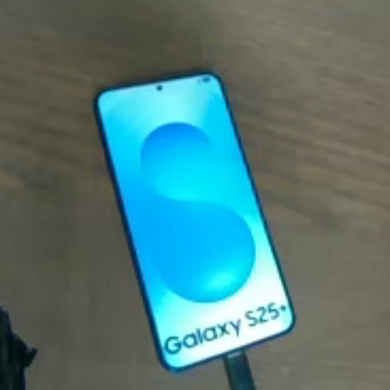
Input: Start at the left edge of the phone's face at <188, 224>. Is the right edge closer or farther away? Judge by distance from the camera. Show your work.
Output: Normal (right, down, forward): (0.17, -0.26, -0.95)
Result: farther away
